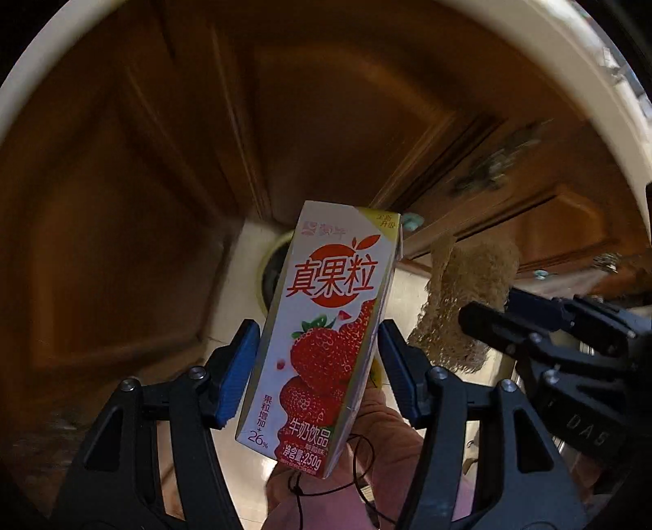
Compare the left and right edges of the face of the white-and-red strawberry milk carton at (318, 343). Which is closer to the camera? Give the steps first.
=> Normal (right, down, forward): x=-0.17, y=-0.29, z=-0.94
Result: The right edge
